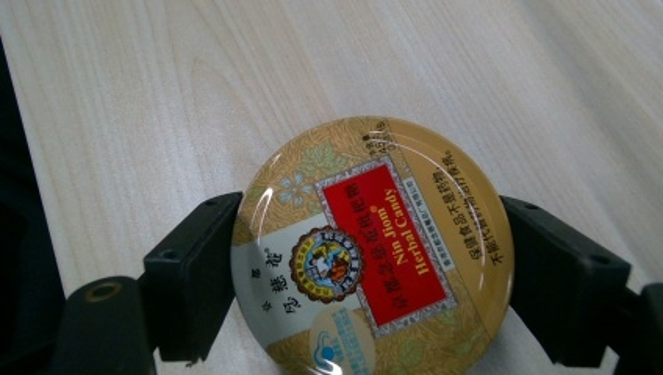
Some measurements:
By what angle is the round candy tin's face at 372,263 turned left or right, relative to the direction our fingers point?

3° left

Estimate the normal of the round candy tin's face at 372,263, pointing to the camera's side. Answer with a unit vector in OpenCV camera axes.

x=-0.03, y=-0.23, z=-0.97

